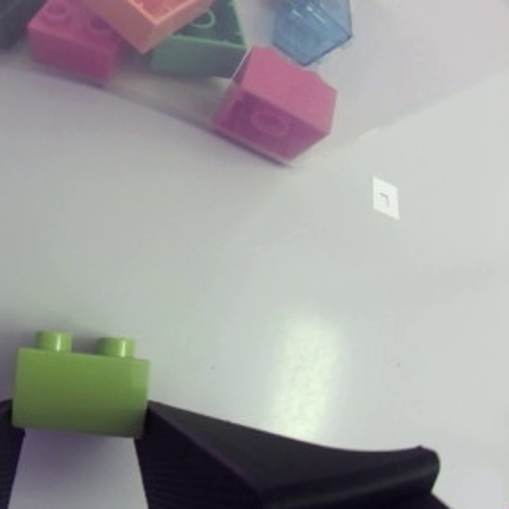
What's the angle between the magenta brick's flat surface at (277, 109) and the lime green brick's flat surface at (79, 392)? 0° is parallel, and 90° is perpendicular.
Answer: 88°
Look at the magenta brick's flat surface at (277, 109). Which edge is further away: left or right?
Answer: the left edge
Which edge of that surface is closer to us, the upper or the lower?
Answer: the upper edge
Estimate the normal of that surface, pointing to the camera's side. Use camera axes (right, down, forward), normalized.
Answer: x=-0.26, y=0.92, z=-0.28
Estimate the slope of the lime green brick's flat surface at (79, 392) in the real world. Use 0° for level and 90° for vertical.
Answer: 1°
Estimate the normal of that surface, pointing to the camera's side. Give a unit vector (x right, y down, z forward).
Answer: x=0.40, y=-0.19, z=-0.90
